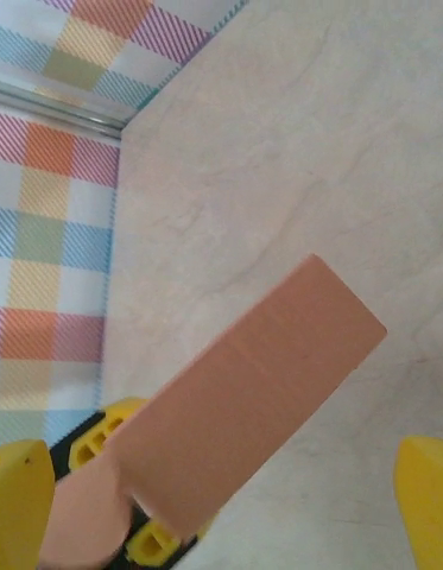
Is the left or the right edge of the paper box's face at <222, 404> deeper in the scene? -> the right edge
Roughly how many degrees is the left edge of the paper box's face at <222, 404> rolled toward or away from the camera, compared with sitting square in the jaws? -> toward the camera by 11°
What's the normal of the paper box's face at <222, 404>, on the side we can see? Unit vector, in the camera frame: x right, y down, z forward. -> (0.20, -0.17, -0.97)
